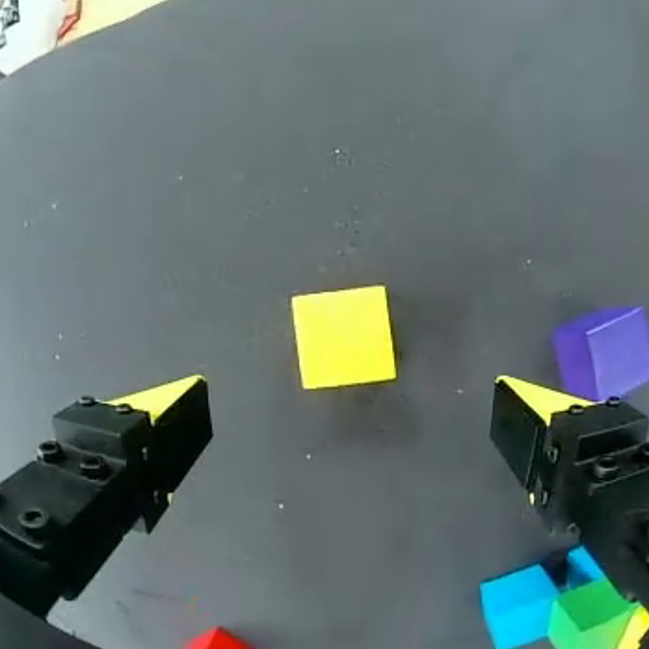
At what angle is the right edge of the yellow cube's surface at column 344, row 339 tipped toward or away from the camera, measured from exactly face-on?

5 degrees toward

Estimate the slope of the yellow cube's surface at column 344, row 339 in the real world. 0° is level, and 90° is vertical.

1 degree

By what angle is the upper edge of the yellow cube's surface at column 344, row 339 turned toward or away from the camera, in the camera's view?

4 degrees toward

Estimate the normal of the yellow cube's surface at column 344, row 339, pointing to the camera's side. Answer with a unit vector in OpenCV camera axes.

(-0.14, 0.04, -0.99)

